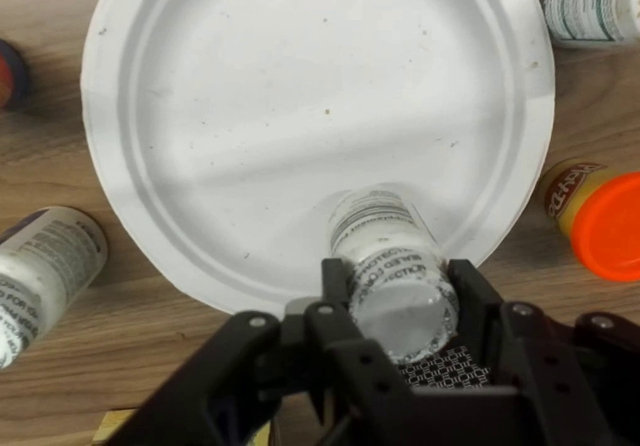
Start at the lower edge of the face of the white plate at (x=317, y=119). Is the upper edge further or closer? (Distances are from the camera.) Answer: Closer
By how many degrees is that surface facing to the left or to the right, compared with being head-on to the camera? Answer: Right by 2 degrees
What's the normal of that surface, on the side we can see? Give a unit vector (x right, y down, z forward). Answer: [0.04, 0.39, -0.92]
